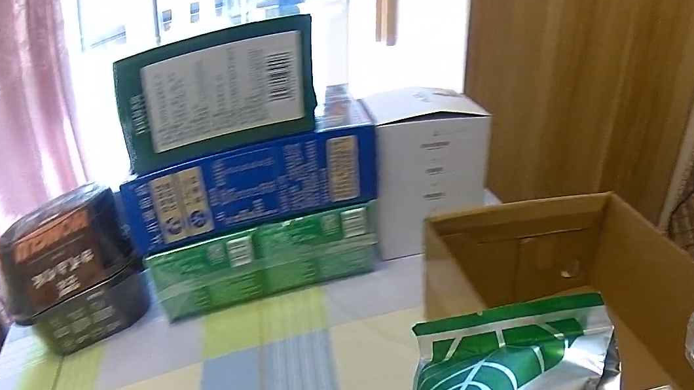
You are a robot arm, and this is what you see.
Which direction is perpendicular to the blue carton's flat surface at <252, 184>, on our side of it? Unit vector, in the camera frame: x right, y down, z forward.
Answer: x=0.16, y=0.40, z=-0.90
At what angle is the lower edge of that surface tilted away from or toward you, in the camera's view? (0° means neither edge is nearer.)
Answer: 22 deg away.
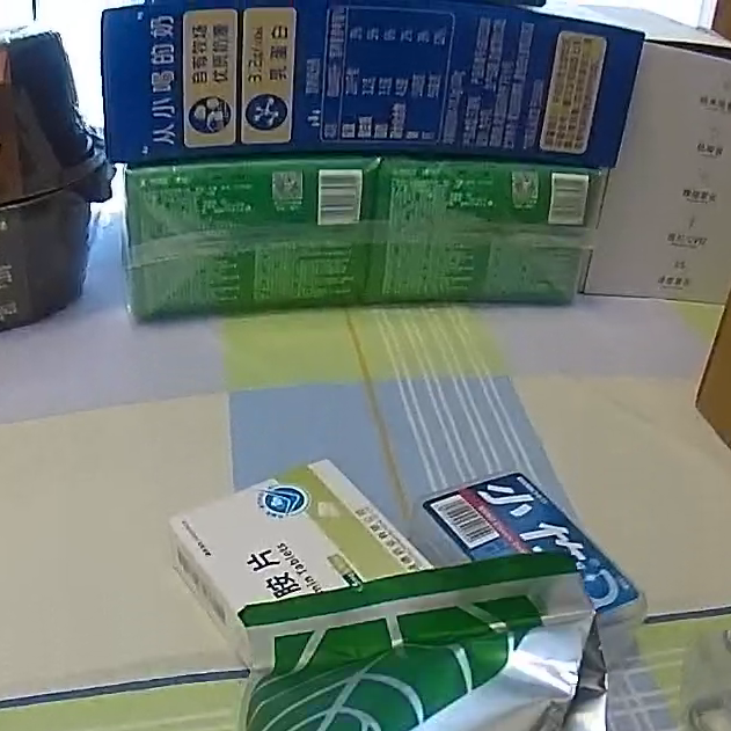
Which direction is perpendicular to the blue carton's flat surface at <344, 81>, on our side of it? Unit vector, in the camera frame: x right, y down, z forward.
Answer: x=0.19, y=0.50, z=-0.84
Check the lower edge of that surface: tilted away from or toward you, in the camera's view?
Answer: Away.
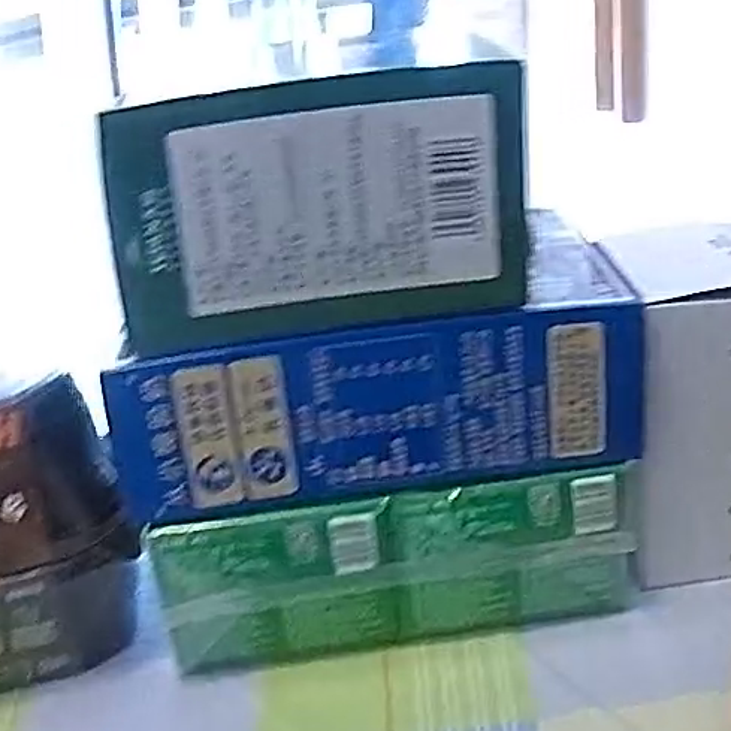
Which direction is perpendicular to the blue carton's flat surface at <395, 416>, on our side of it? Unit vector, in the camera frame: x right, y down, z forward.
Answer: x=0.04, y=0.35, z=-0.94
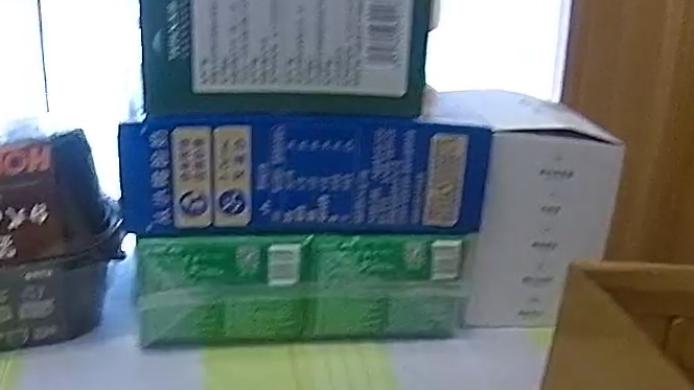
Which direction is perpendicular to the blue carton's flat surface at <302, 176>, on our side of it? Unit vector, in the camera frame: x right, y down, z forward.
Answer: x=0.22, y=0.33, z=-0.92
